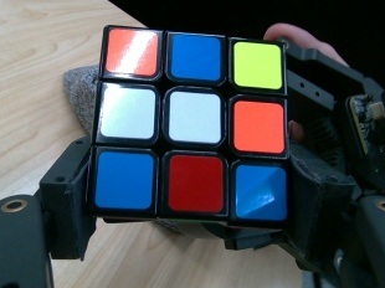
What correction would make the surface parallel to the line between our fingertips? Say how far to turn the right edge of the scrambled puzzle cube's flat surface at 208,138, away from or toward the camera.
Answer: turn it toward the camera by 1 deg
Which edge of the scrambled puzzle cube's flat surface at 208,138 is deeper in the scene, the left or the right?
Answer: the right edge
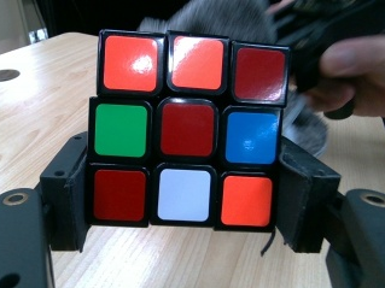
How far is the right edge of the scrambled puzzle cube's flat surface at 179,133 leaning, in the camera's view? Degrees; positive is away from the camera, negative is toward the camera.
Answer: 6
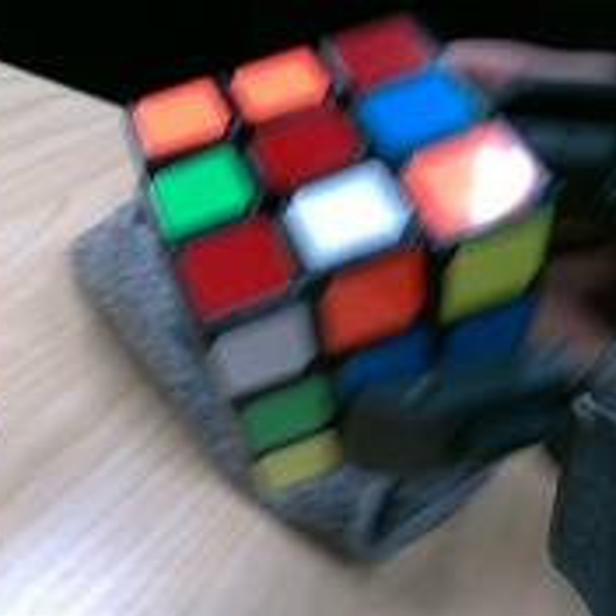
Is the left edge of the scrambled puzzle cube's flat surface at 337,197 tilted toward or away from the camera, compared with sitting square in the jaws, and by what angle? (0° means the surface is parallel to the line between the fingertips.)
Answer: away from the camera by 8 deg
